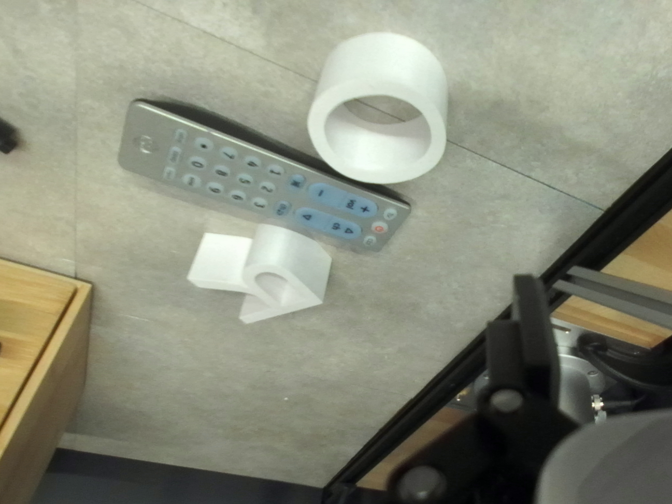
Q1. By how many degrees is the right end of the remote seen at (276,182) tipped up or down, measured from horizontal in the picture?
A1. 22 degrees down

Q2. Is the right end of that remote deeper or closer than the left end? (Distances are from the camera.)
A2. deeper

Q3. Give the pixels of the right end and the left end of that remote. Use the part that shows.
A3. (401,233) and (124,120)

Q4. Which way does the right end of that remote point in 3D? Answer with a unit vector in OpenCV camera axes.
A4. (0.91, 0.33, 0.26)

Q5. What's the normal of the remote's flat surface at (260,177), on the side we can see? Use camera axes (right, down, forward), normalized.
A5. (-0.07, 0.75, -0.66)

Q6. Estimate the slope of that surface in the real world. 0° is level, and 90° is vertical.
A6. 5 degrees

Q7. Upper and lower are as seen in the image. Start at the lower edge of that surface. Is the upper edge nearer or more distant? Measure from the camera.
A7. nearer

